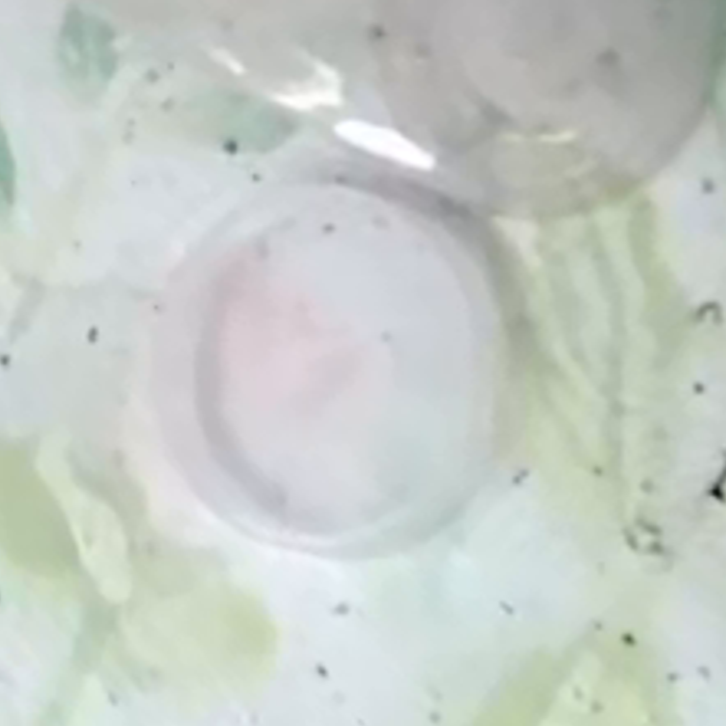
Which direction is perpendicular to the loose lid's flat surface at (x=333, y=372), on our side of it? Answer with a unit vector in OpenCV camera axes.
(-0.43, -0.15, -0.89)
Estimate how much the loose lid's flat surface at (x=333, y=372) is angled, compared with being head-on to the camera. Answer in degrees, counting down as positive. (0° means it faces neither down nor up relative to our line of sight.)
-9
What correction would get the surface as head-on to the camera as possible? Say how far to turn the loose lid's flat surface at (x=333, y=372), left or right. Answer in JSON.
{"turn": "right", "degrees": 27}
